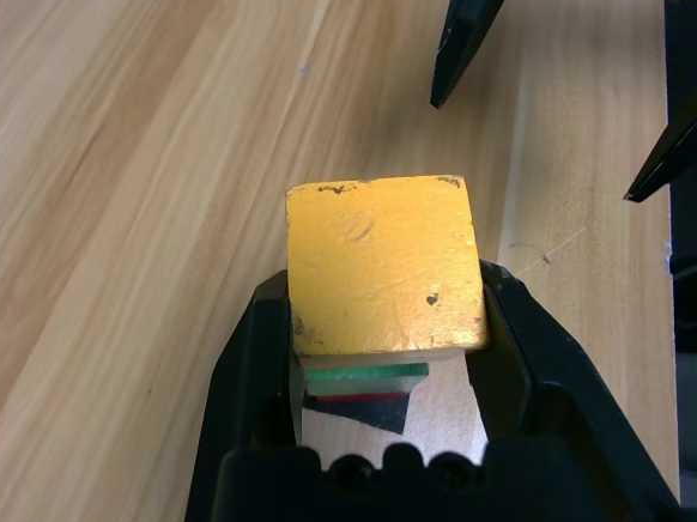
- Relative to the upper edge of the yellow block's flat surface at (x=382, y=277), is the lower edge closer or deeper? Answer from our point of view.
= closer
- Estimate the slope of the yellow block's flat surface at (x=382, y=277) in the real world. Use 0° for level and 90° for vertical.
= 8°
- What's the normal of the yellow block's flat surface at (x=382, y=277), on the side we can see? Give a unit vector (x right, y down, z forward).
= (-0.03, -0.29, -0.96)
